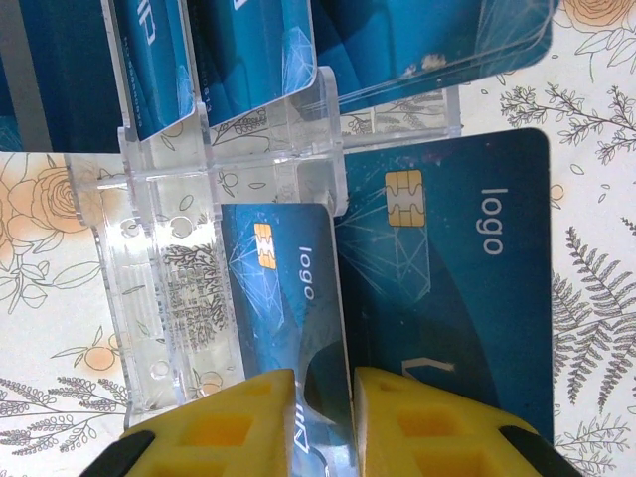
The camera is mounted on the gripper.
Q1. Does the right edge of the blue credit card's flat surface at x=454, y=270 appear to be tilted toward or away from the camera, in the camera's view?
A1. toward the camera

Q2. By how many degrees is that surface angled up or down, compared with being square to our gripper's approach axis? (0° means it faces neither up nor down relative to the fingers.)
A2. up by 11 degrees

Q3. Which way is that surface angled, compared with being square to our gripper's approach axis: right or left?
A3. left

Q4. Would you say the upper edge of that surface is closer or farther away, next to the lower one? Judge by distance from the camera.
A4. closer

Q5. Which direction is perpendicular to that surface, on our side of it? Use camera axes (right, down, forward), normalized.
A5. [-0.69, 0.18, -0.70]

